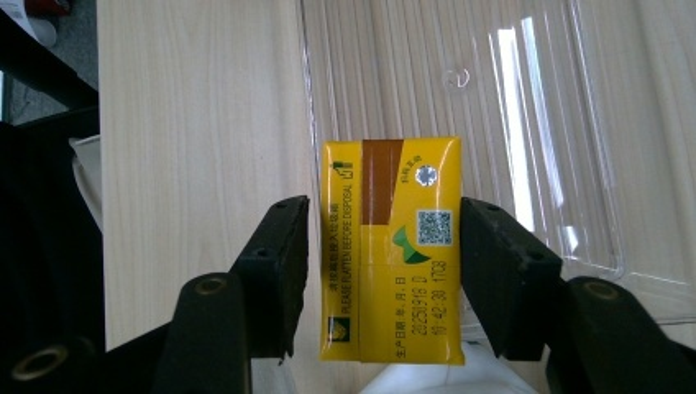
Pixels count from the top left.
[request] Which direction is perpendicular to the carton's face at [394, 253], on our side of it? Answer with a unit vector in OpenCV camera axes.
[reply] [-0.11, -0.10, -0.99]
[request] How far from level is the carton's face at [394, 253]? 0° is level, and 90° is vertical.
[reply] 0°
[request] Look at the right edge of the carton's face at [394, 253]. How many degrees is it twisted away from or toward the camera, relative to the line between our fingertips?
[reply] 7° toward the camera
